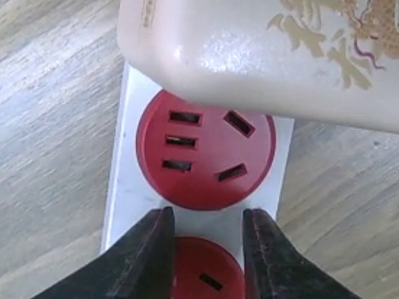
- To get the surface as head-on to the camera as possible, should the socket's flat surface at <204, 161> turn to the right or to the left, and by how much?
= turn it left by 8 degrees
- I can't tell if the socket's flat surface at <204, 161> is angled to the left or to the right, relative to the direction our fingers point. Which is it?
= right
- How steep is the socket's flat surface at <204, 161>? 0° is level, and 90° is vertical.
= 9 degrees
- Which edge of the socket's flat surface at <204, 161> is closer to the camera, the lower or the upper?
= upper
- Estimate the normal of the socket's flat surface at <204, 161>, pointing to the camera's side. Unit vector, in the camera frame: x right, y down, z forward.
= [0.13, 0.32, -0.94]
